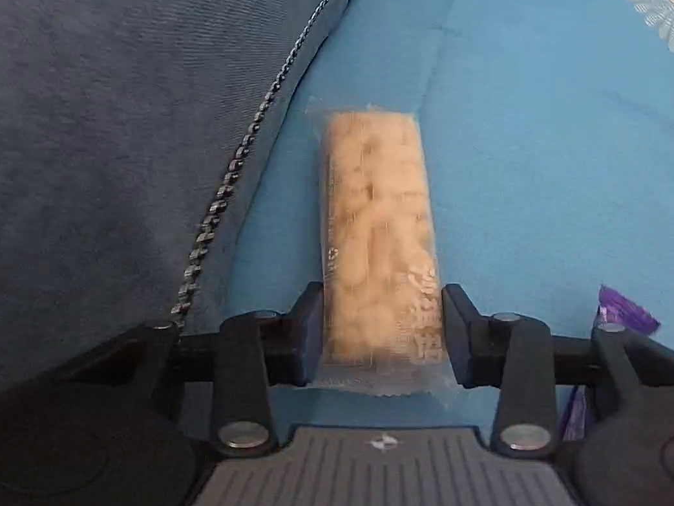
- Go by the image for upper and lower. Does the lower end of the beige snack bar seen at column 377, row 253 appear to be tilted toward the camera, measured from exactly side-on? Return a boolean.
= true
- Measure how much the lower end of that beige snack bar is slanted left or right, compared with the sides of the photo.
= 1° left
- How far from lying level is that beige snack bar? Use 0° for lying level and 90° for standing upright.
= 6°
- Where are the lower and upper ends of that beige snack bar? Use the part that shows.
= column 376, row 395 and column 379, row 109
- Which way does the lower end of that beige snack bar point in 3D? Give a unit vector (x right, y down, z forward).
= x=-0.05, y=0.94, z=-0.34
